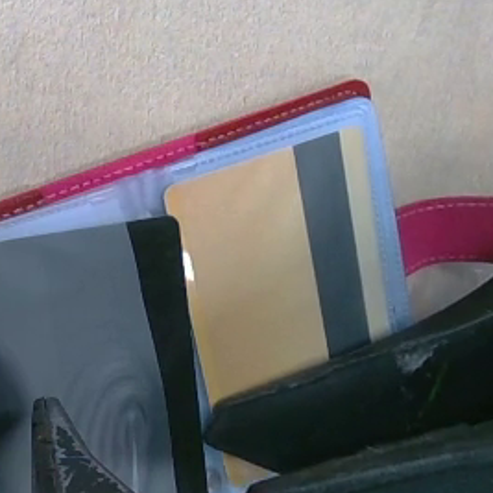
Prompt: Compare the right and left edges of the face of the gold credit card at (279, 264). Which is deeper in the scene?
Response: Right.

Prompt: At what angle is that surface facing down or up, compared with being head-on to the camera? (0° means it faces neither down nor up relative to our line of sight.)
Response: 4° down.

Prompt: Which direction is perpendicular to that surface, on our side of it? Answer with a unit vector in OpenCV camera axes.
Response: x=0.62, y=0.03, z=-0.78

